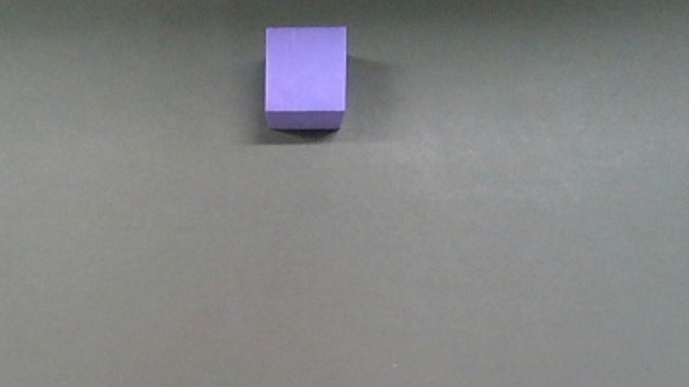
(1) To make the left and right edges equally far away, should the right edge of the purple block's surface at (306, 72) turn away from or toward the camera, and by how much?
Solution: Turn it toward the camera by 1 deg
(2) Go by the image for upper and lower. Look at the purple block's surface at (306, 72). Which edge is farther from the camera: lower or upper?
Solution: The upper edge
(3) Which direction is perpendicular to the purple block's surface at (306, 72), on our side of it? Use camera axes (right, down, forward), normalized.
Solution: x=0.07, y=-0.09, z=-0.99
